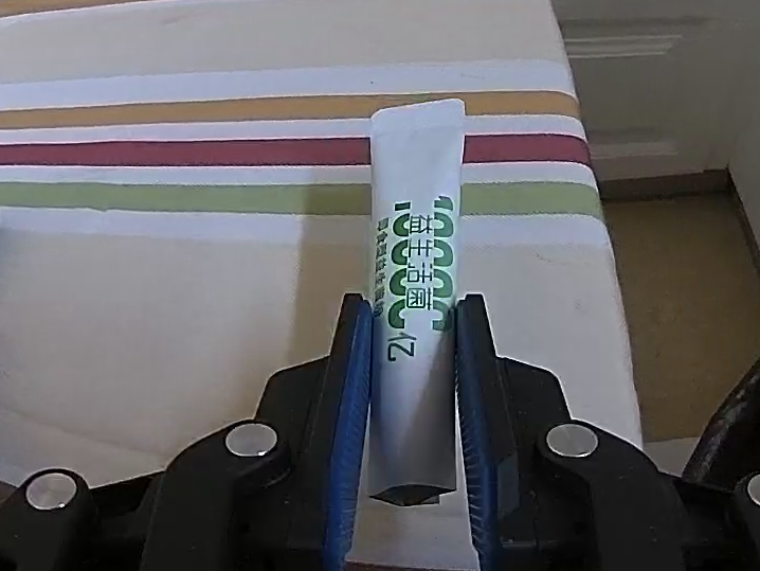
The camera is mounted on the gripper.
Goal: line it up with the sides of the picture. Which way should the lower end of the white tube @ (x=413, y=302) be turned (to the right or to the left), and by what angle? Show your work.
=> Ends: lower (x=405, y=506); upper (x=421, y=97)
Result: Turn it 2° right.
